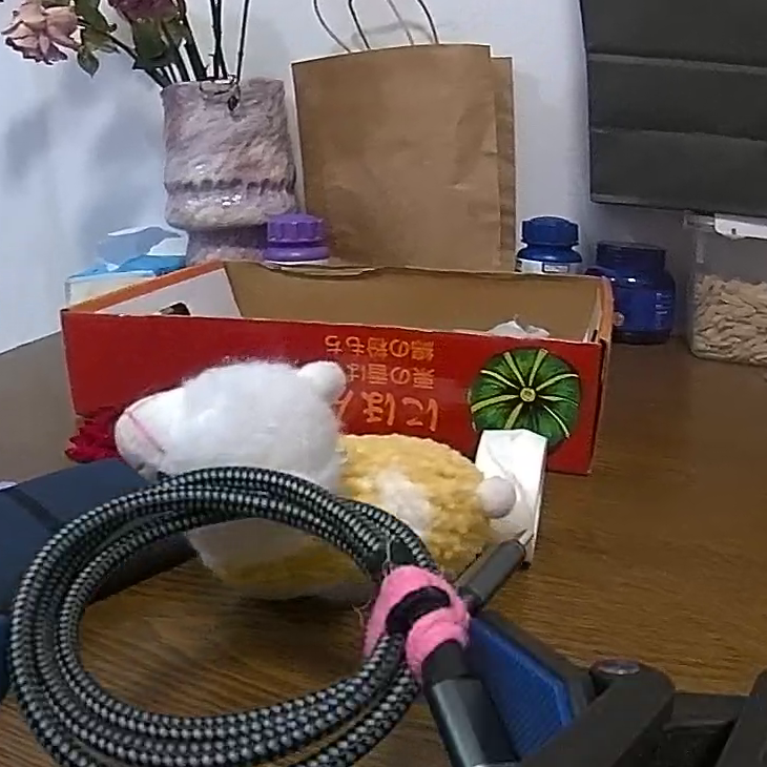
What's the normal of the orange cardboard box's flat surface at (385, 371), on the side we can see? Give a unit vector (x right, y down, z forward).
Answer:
[-0.27, 0.32, -0.91]
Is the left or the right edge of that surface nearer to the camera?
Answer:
right
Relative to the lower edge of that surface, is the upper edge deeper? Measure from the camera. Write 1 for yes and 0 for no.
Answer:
0
